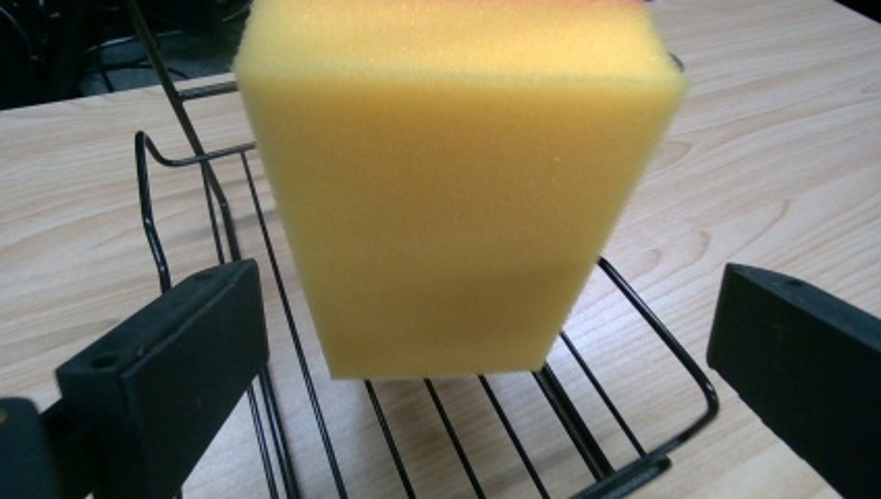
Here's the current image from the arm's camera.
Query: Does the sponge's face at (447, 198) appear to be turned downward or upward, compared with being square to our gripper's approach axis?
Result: down
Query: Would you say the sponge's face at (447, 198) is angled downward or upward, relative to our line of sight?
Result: down
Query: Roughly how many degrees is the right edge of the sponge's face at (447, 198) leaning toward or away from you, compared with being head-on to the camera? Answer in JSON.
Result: {"direction": "away", "degrees": 5}
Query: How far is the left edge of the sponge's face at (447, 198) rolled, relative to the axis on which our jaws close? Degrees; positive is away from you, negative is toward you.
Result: -3
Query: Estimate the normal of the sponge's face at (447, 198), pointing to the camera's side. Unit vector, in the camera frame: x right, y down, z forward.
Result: (0.05, 0.77, -0.64)
